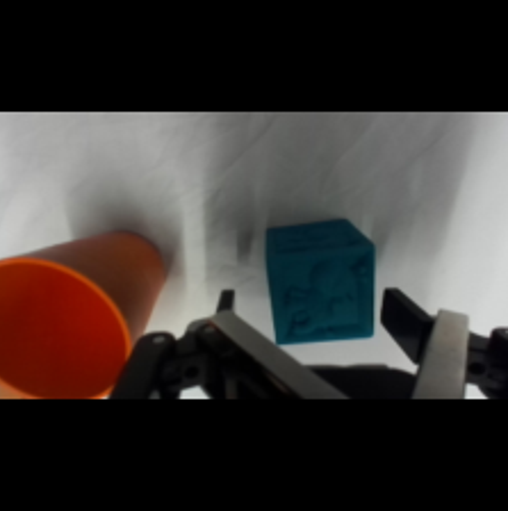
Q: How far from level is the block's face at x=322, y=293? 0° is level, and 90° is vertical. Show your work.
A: Normal (right, down, forward): [-0.03, 0.32, -0.95]
Up: [-0.02, 0.31, -0.95]
Result: 1 deg.
